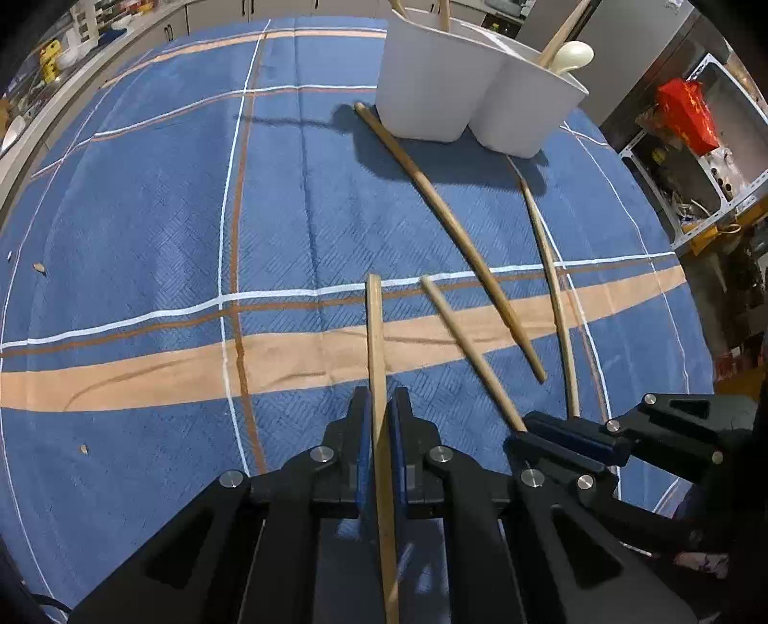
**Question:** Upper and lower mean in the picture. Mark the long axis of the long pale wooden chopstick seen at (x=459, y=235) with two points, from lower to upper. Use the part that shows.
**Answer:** (x=543, y=382) and (x=355, y=103)

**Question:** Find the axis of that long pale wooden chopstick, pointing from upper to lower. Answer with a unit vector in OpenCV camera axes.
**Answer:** (0.47, 0.86, -0.19)

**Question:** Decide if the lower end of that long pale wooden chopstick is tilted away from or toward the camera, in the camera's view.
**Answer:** Toward.

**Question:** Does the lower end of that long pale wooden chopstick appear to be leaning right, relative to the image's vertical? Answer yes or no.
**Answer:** Yes.

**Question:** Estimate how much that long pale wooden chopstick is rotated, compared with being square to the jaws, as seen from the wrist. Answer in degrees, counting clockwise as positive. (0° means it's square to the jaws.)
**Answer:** -31

